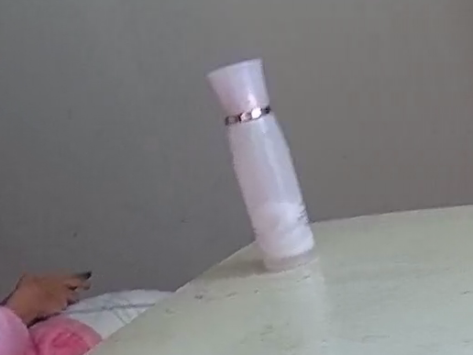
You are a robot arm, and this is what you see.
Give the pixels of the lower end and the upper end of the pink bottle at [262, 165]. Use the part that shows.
[293, 267] and [232, 64]

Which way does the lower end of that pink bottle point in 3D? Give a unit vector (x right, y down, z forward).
[0.29, 0.95, 0.06]

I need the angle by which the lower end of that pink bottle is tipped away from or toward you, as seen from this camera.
3 deg away from me

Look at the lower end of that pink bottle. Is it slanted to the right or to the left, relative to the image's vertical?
to the right

